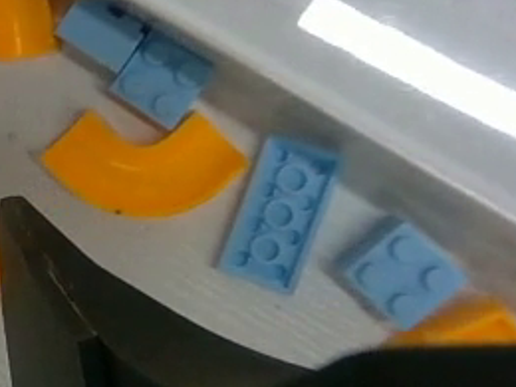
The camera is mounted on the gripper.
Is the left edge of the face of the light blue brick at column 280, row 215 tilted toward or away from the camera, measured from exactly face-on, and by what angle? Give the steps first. Normal (right, down, forward): (0.09, 0.12, -0.99)
Result: 6 degrees toward the camera
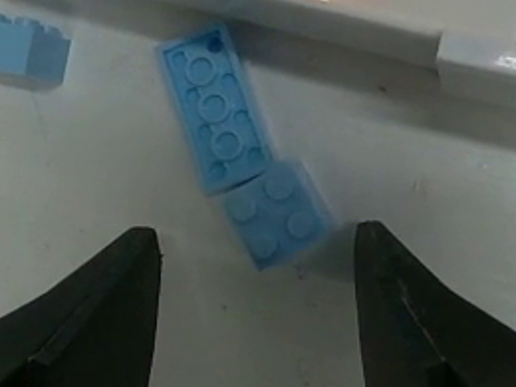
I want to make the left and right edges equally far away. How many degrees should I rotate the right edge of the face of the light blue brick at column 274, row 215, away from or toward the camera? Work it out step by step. Normal (right, down, forward): (-0.27, 0.01, -0.96)
Result: turn it 14 degrees away from the camera
